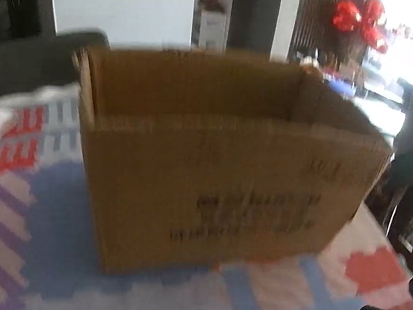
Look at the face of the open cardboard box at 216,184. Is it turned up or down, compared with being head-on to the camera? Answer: Down
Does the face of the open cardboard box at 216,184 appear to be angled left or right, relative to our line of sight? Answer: Right
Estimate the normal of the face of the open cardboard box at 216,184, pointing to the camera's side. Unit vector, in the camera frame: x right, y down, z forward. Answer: [0.26, 0.61, -0.74]
